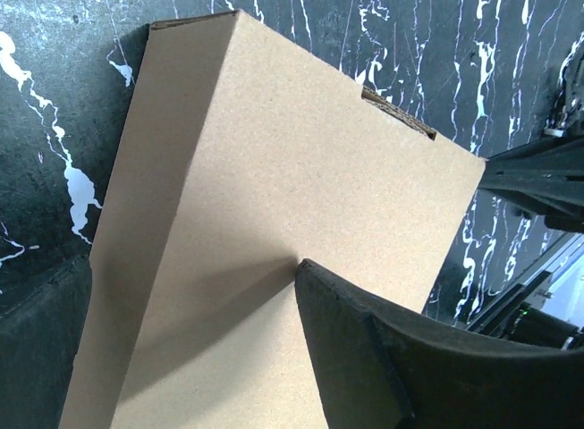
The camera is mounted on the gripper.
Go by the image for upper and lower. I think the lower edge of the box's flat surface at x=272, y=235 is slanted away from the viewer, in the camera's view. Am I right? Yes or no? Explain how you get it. Normal (right, down, forward): [0.68, 0.30, -0.67]
Result: yes
